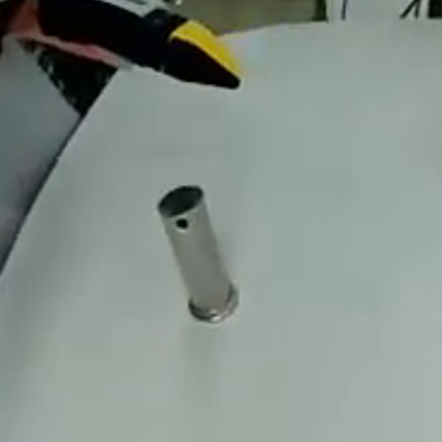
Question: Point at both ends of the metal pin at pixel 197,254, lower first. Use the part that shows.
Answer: 218,320 and 177,187

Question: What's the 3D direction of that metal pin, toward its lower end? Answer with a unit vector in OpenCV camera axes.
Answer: x=0.20, y=0.76, z=0.62

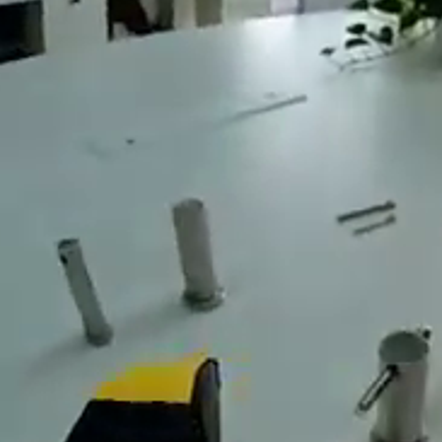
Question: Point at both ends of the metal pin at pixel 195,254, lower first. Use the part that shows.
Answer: 205,308 and 187,199

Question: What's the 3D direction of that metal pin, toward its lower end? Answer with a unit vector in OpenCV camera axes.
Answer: x=0.10, y=0.87, z=0.49

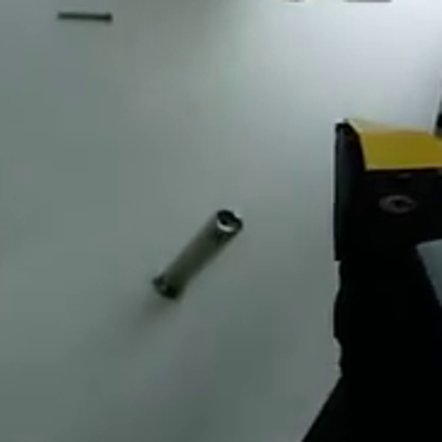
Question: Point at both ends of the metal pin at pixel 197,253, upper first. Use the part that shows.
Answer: 234,213 and 158,292

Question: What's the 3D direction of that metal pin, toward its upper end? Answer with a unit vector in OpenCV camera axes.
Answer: x=0.47, y=-0.57, z=-0.68

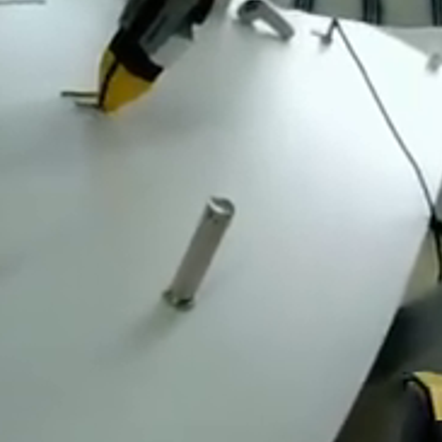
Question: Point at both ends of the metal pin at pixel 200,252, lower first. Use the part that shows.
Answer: 174,306 and 224,198

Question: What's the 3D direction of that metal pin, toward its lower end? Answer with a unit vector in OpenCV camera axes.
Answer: x=-0.35, y=0.77, z=0.53

